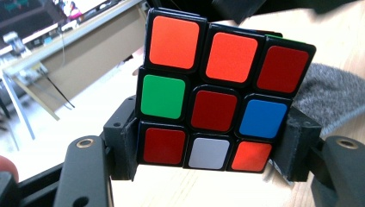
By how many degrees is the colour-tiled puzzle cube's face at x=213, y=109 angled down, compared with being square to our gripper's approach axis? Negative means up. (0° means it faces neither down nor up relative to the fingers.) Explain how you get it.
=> Normal (right, down, forward): [-0.02, 0.34, -0.94]
Fingers: [0.00, -0.30, 0.95]
Result: 2
